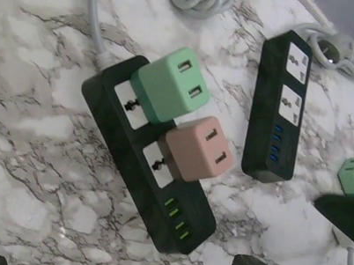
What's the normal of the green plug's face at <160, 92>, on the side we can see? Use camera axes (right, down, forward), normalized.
[-0.63, 0.43, -0.65]
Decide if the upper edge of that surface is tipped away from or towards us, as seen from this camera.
towards
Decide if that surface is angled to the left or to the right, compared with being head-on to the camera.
left
